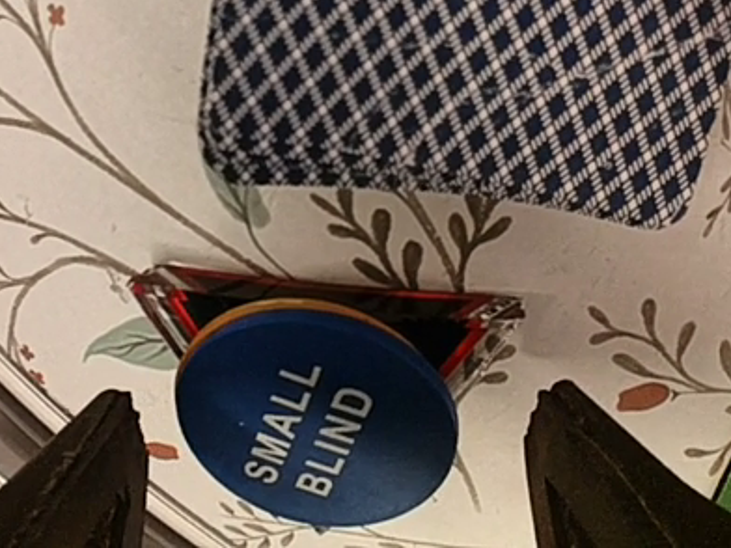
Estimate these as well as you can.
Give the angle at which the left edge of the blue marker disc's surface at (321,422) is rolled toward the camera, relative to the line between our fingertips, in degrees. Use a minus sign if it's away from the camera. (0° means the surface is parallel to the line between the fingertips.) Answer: -6
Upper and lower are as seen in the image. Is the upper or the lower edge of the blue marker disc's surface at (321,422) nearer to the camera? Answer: The upper edge
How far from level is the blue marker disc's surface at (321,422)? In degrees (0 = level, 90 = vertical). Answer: 5 degrees
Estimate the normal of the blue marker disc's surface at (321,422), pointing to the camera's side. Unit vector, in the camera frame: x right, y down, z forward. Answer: [-0.05, 0.48, -0.88]
